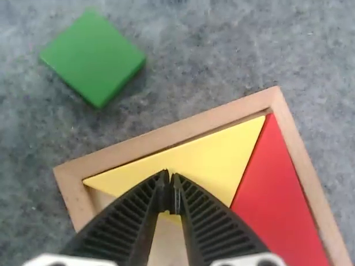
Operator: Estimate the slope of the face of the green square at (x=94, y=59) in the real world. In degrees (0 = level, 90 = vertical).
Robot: 1 degree
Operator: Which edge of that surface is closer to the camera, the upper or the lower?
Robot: lower
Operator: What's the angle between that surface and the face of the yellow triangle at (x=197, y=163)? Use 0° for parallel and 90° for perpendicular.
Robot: 1 degree
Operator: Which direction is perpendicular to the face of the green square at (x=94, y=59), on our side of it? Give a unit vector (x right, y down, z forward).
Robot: [0.17, -0.12, -0.98]
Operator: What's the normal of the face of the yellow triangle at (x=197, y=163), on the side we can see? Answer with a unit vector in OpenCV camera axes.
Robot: [0.18, -0.12, -0.98]
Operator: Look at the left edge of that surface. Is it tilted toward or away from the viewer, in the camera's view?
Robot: toward
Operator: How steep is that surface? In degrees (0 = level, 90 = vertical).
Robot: 1 degree
